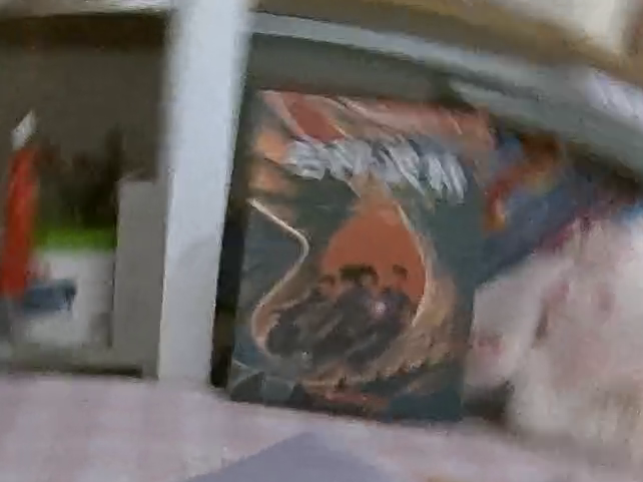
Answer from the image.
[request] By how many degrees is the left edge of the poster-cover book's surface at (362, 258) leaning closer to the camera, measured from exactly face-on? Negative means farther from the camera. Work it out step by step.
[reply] Normal (right, down, forward): [-0.05, -0.18, -0.98]
Result: 0
